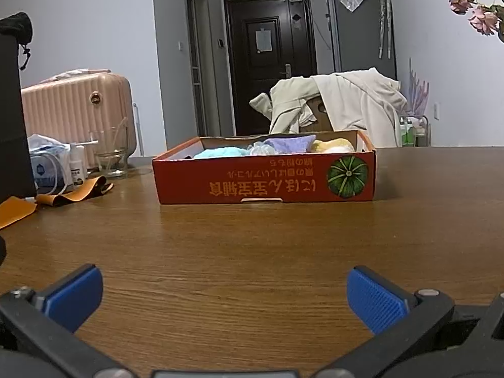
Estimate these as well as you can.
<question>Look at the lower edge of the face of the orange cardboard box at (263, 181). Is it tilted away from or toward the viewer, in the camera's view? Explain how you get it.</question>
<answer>Normal (right, down, forward): x=-0.18, y=0.33, z=-0.93
Result: away</answer>
